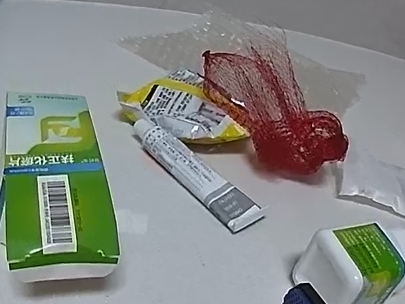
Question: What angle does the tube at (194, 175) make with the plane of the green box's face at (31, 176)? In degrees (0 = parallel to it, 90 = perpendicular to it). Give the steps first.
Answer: Ends: right (254, 227); left (134, 123)
Axis, left to right (right, down, forward): [0.71, 0.58, -0.39]
Other normal: [0.24, -0.77, -0.59]
Result: 2°

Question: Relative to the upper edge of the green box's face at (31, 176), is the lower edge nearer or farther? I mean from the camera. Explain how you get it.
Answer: Normal (right, down, forward): [0.24, -0.77, -0.59]
Result: nearer

